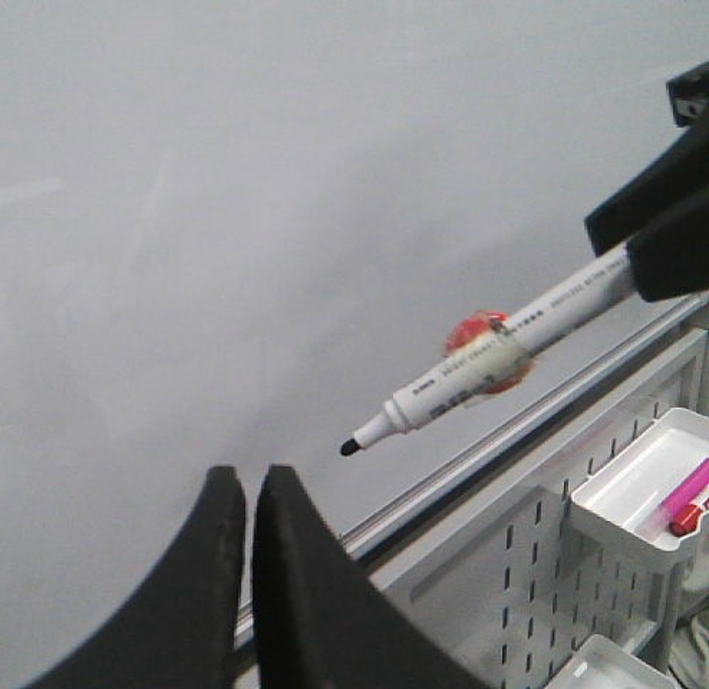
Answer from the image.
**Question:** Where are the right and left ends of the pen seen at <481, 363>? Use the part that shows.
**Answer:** <638, 263> and <341, 453>

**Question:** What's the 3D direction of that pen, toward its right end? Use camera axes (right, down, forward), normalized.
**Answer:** (0.81, -0.57, -0.14)

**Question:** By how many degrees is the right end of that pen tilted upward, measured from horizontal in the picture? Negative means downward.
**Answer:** 33

